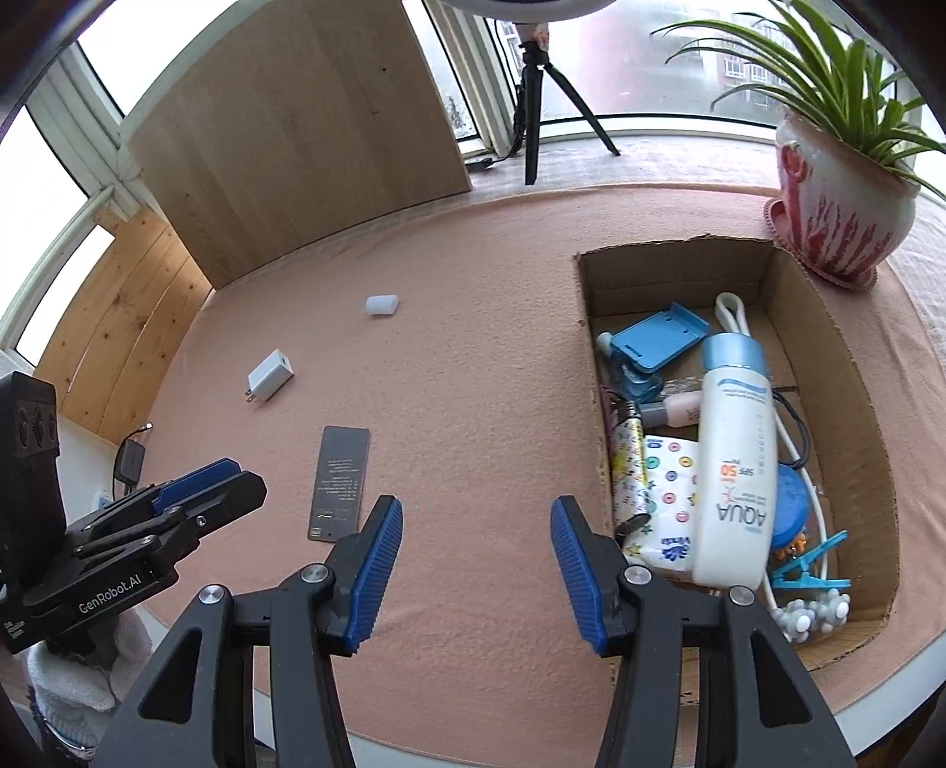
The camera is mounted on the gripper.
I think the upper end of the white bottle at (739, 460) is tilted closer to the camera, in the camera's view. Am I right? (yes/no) No.
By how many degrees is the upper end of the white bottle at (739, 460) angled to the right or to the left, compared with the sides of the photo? 0°.
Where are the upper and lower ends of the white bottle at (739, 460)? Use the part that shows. (728, 332) and (729, 588)
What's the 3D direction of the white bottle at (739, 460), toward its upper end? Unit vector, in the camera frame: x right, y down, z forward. x=0.30, y=-0.82, z=0.49
